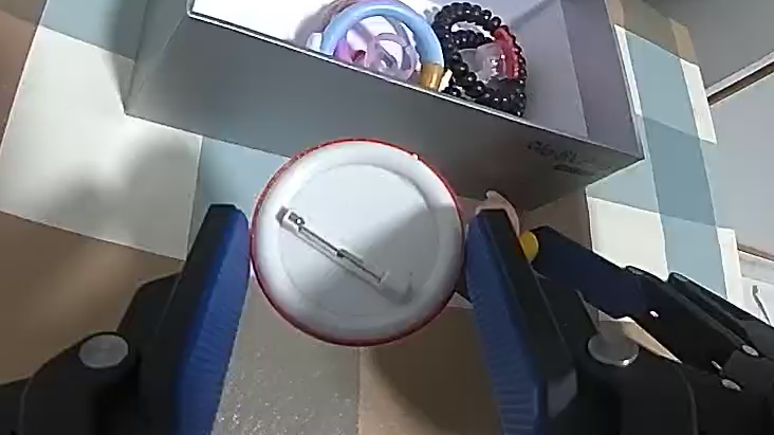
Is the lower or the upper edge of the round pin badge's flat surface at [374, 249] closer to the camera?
lower
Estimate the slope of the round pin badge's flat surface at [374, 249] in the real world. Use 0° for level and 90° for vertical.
27°
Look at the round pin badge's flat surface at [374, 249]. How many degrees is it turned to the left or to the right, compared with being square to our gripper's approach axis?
right by 4°
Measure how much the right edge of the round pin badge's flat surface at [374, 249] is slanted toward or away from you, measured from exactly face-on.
away by 6°
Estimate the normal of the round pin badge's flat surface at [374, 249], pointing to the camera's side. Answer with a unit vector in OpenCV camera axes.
[0.11, -0.24, -0.96]
